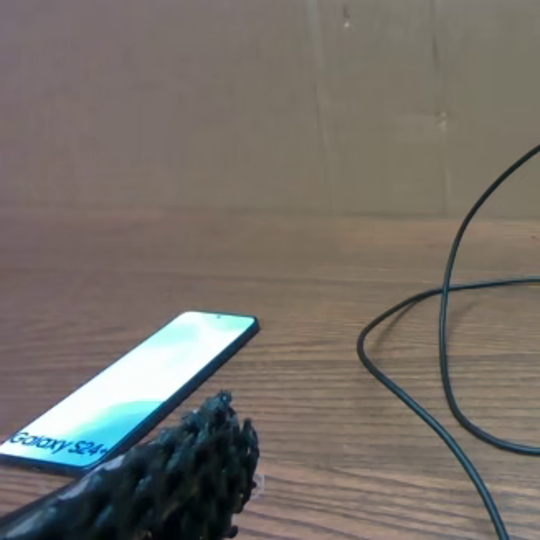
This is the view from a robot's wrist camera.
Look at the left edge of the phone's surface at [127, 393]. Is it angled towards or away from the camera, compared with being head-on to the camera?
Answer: away
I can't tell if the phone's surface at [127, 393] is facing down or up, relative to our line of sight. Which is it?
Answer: up
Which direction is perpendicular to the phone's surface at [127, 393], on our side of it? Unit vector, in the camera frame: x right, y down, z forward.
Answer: x=-0.22, y=-0.88, z=-0.43
